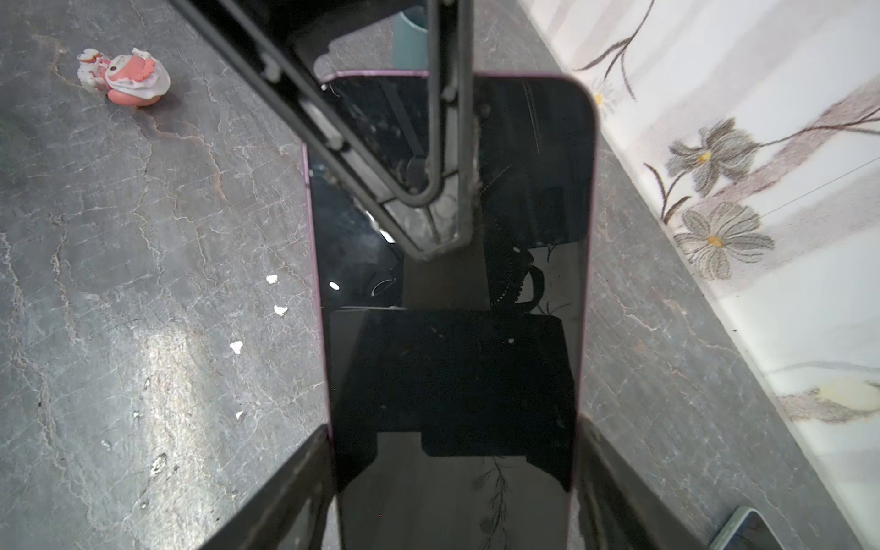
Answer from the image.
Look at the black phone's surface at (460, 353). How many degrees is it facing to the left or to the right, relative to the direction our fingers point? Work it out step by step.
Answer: Normal (right, down, forward): [0.01, 0.20, -0.98]
Fingers: [0.02, -0.48, 0.88]
Result: 2° to the right.
